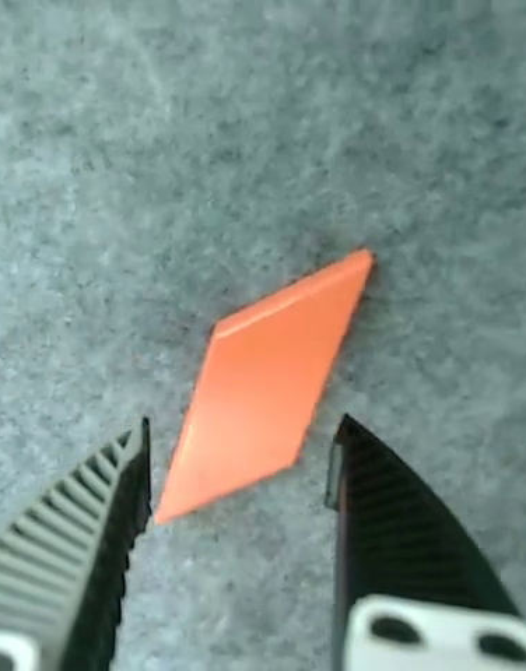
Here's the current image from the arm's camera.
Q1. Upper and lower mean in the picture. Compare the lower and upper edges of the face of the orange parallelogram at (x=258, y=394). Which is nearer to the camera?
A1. upper

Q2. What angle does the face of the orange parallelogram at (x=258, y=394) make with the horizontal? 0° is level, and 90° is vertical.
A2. 1°

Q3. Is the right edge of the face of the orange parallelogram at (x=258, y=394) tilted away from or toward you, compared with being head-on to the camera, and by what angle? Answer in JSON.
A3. {"direction": "away", "degrees": 3}

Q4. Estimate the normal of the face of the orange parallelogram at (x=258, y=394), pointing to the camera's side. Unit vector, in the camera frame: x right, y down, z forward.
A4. (0.05, 0.32, -0.94)

